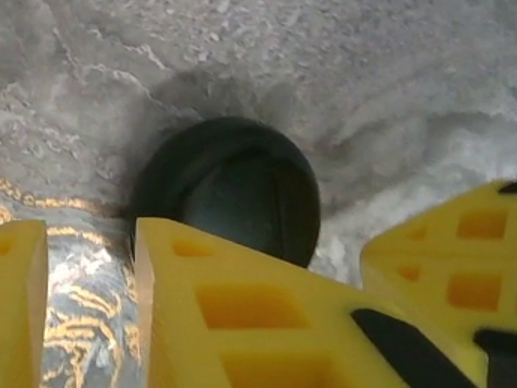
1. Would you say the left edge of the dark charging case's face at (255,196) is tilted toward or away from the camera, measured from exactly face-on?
Toward
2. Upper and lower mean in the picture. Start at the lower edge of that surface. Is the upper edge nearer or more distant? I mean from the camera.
Nearer
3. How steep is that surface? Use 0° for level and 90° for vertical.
3 degrees
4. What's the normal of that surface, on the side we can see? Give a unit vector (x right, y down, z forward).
(0.66, 0.26, -0.71)
